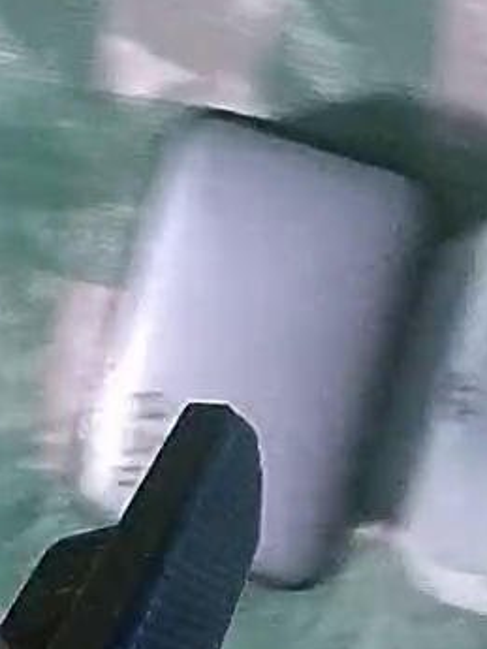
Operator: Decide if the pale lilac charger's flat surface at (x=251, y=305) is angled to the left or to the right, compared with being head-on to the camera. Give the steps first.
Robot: Normal (right, down, forward): [-0.20, 0.14, -0.97]
Result: to the left
